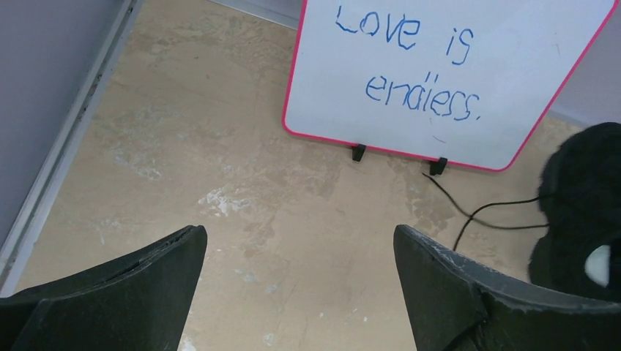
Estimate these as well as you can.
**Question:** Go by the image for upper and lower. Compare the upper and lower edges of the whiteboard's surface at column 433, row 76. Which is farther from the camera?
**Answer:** the lower edge

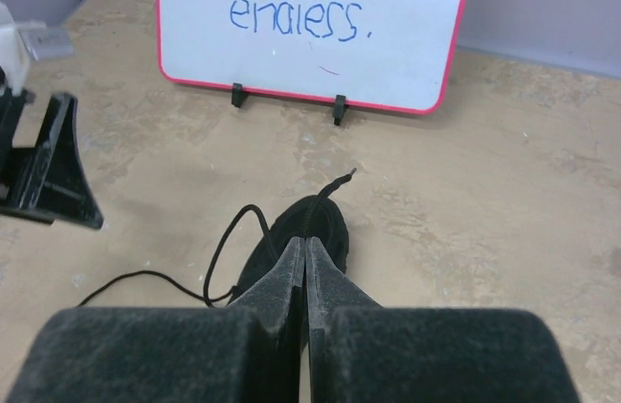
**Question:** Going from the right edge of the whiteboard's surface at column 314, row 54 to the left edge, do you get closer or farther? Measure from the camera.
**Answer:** farther

